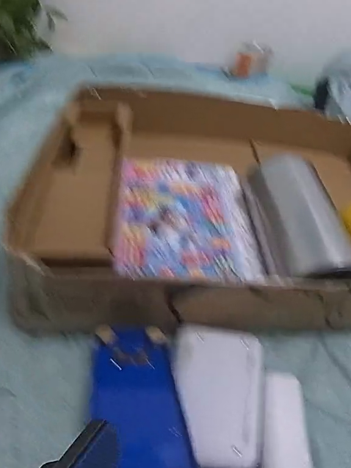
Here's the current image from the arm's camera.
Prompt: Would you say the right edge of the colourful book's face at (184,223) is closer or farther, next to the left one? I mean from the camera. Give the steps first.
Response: Normal (right, down, forward): (0.14, -0.74, -0.66)
Result: farther

